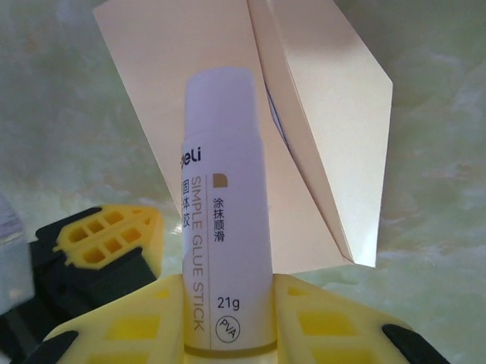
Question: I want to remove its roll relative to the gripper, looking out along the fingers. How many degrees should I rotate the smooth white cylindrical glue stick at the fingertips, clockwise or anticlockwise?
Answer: Turn it 1° clockwise

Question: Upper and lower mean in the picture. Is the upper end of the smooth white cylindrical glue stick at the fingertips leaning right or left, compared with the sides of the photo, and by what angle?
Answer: 2° left

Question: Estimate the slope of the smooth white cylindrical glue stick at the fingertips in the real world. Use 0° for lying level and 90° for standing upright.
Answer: 32°

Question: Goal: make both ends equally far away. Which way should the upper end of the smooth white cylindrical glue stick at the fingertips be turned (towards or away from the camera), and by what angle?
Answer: Turn it 12° towards the camera

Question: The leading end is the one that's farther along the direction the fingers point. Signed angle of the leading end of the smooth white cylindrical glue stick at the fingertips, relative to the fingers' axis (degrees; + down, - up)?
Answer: -49

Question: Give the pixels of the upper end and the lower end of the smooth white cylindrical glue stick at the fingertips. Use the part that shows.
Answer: (218, 68) and (229, 355)

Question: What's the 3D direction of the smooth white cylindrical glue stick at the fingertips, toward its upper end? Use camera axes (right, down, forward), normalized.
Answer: (-0.05, -0.97, 0.24)

